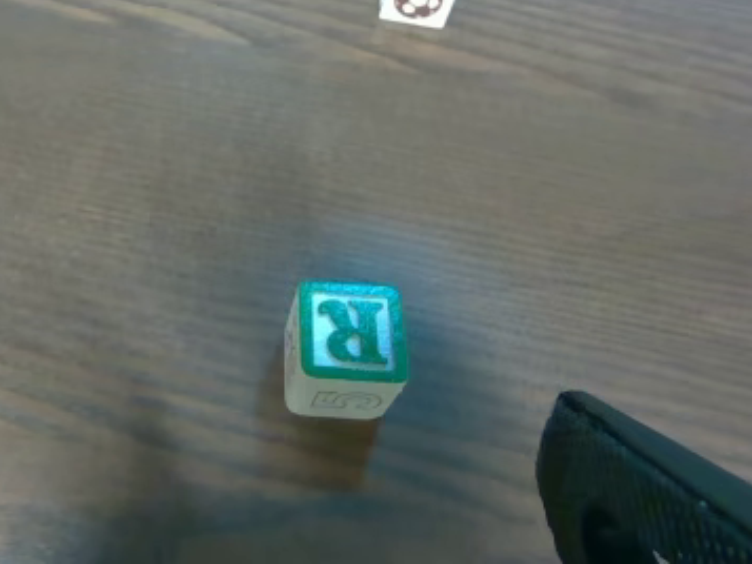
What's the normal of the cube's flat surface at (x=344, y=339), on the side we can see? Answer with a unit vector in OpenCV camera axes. x=0.20, y=-0.44, z=-0.88
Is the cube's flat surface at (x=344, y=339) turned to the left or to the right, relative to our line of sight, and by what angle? right by 10°
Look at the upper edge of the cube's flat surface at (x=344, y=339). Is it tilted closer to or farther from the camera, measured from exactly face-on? farther
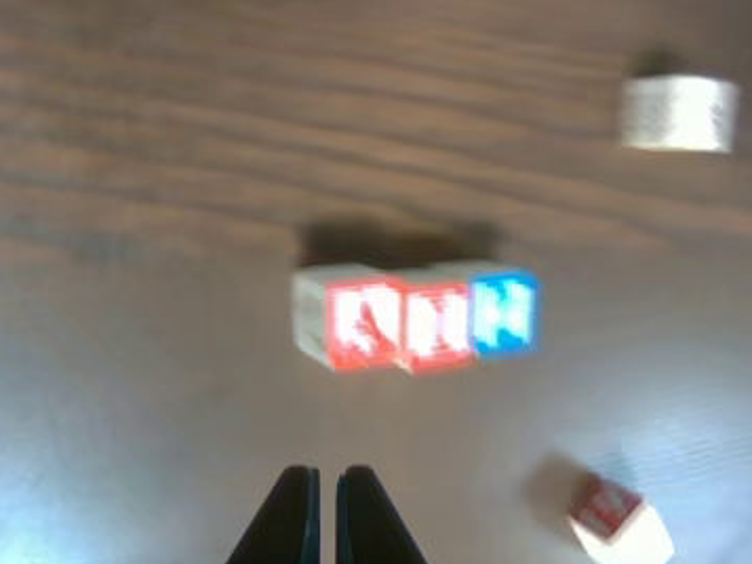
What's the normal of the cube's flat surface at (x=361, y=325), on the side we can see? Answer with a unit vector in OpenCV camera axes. x=0.48, y=0.17, z=-0.86
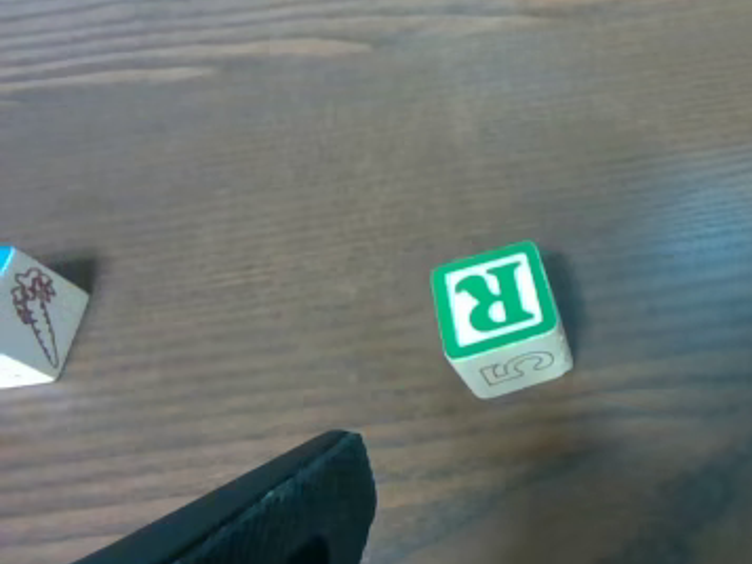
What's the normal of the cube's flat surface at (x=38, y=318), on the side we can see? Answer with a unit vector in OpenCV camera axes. x=0.93, y=-0.12, z=-0.35
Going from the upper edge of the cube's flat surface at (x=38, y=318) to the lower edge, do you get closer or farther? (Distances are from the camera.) closer
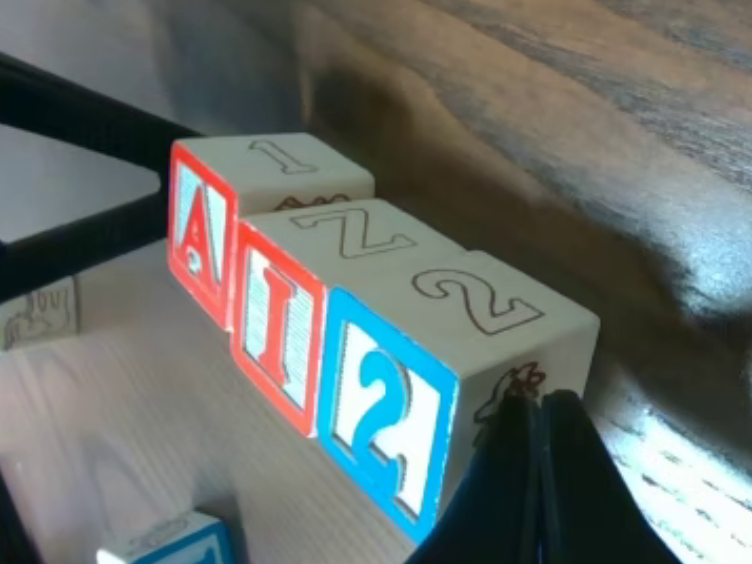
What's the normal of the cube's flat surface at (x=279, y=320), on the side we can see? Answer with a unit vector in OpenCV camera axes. x=-0.82, y=0.18, z=-0.55
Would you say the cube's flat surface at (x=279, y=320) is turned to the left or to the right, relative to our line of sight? left
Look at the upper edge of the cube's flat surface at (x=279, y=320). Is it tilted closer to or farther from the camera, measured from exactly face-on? closer
